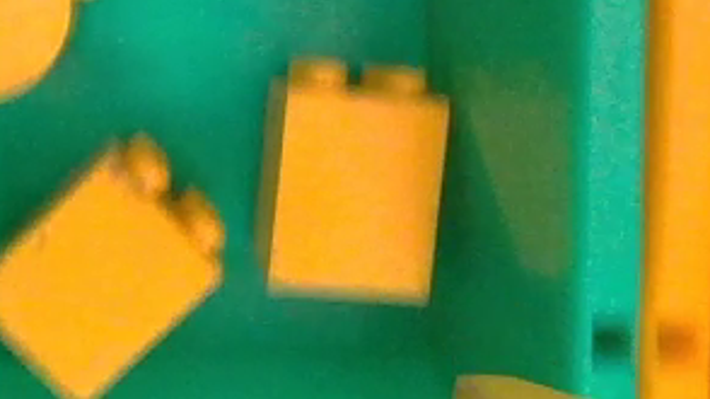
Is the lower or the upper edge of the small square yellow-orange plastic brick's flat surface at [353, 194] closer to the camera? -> upper
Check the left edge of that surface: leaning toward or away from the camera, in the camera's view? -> toward
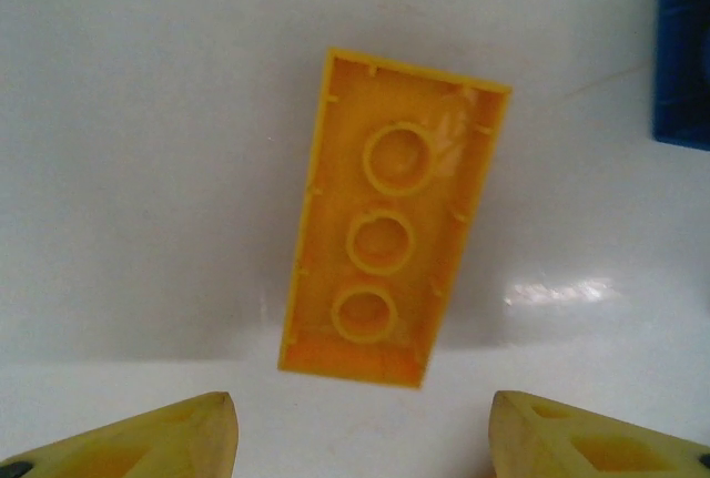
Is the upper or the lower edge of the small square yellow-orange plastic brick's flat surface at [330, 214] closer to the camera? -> upper
